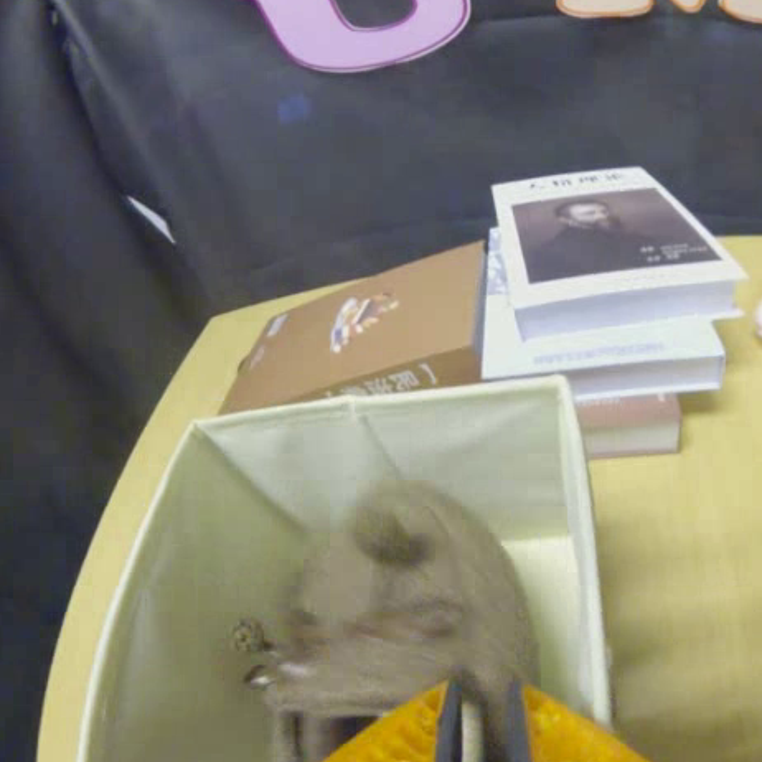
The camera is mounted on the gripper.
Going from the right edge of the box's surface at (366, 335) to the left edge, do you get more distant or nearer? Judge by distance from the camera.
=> more distant
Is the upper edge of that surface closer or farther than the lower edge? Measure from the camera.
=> farther
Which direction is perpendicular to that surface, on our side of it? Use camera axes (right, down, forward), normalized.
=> (-0.53, -0.66, -0.54)
